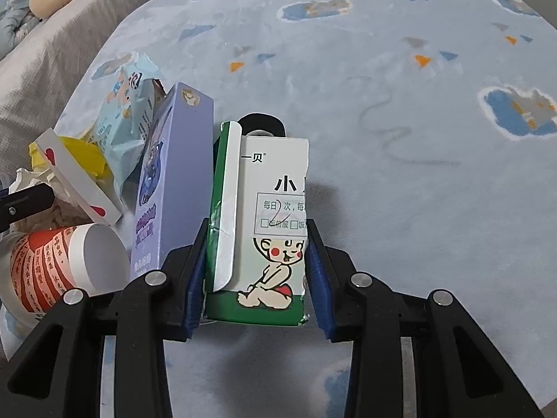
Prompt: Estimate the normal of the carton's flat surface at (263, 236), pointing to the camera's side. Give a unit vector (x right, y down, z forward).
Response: x=0.06, y=-0.34, z=-0.94

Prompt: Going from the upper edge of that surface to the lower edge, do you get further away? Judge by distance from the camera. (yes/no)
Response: No.

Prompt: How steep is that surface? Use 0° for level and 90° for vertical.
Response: 17°.

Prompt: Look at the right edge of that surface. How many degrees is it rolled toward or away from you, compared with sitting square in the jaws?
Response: 0°.

